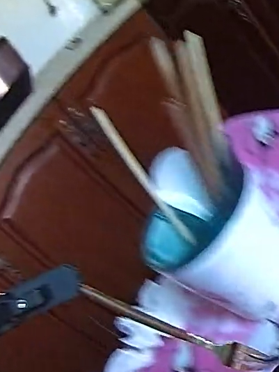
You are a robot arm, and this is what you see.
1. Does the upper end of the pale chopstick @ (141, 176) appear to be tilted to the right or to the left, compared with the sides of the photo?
to the left
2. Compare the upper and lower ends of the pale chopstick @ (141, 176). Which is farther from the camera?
the upper end
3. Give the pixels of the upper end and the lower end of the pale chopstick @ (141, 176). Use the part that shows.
(93, 105) and (193, 243)
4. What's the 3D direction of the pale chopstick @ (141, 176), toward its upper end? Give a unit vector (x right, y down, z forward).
(-0.60, -0.77, 0.22)
